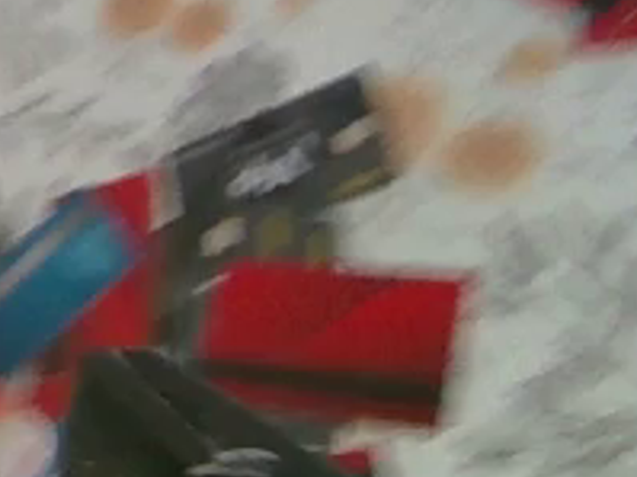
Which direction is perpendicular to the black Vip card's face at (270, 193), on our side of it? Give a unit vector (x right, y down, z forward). (-0.47, -0.46, -0.75)
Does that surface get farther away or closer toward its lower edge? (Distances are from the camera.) closer
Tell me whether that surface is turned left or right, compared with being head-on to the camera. left
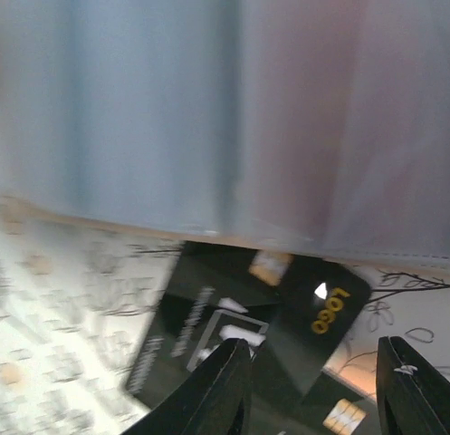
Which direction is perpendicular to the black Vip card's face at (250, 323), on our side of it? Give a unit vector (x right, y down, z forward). (-0.46, 0.23, -0.86)
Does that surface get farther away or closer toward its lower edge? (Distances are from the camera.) farther away
